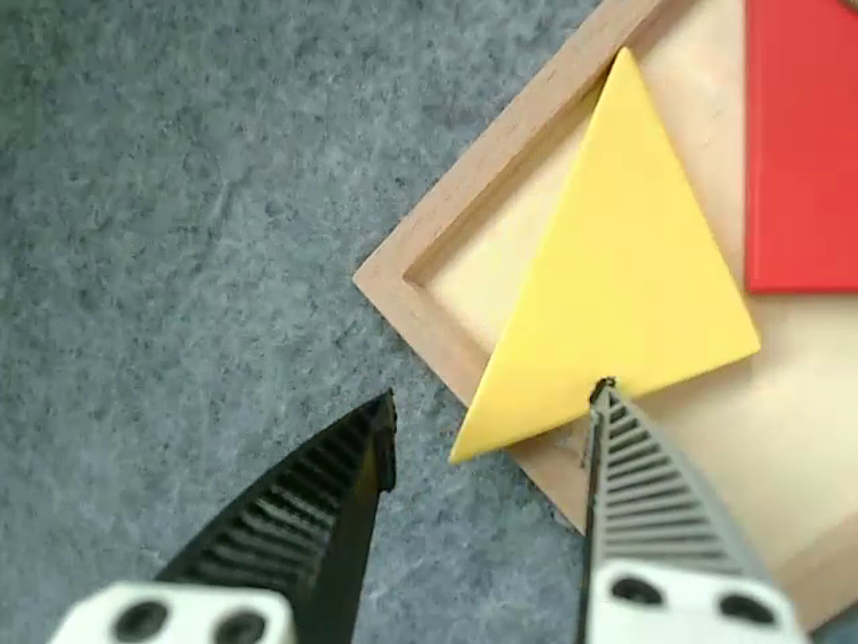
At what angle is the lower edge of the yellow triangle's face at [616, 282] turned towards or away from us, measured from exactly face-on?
Towards by 6 deg

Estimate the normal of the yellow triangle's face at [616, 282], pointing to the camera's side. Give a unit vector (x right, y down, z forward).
x=-0.21, y=-0.04, z=-0.98

